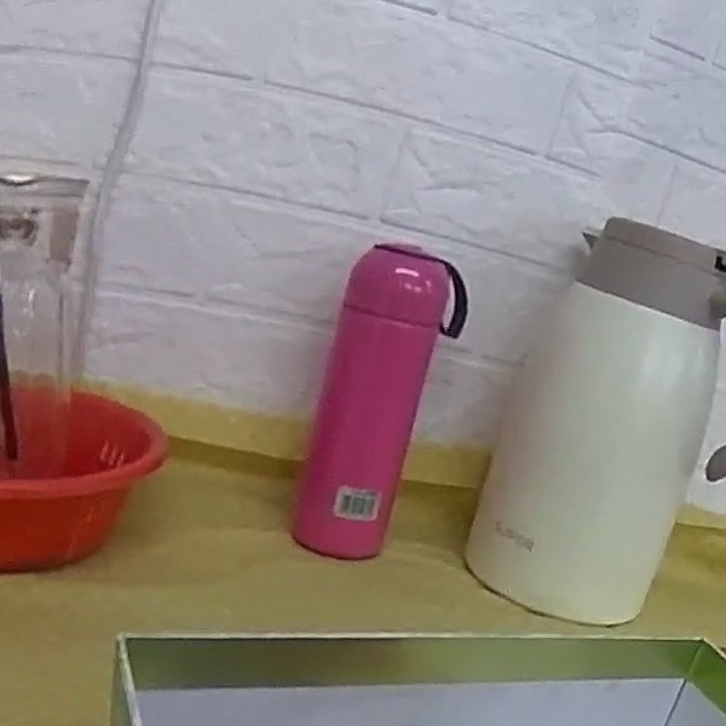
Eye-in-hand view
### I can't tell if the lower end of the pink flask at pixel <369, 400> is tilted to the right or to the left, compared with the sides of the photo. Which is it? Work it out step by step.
Ends: lower <332, 556>; upper <411, 247>
Result: Left.

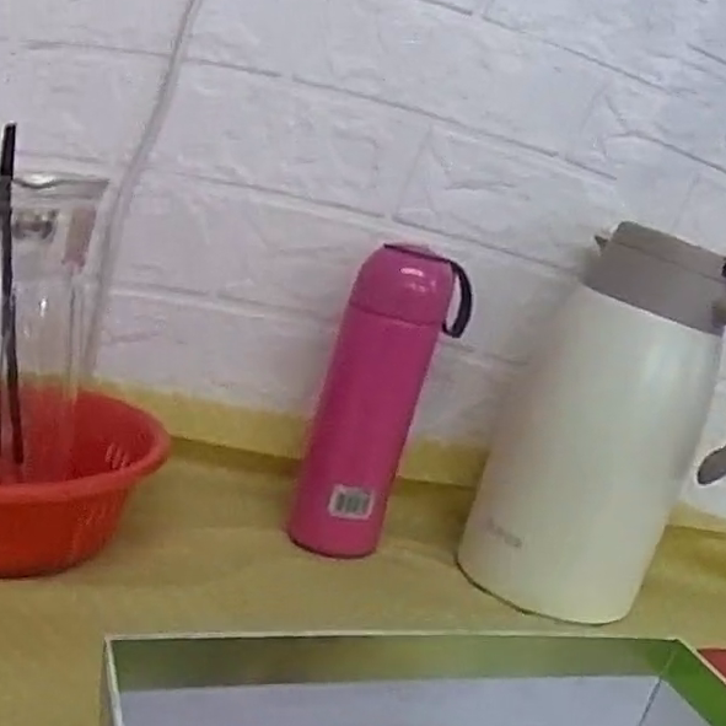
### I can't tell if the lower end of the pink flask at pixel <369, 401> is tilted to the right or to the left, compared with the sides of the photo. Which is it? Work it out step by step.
Ends: lower <321, 556>; upper <426, 250>
Result: Left.

